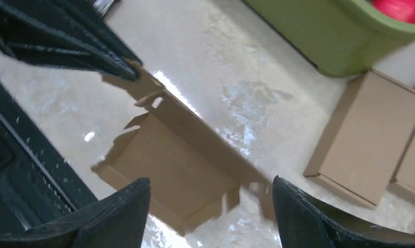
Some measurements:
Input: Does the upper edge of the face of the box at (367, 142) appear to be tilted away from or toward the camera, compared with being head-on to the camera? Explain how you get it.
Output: Normal (right, down, forward): [-0.02, -0.24, -0.97]
Result: Away.
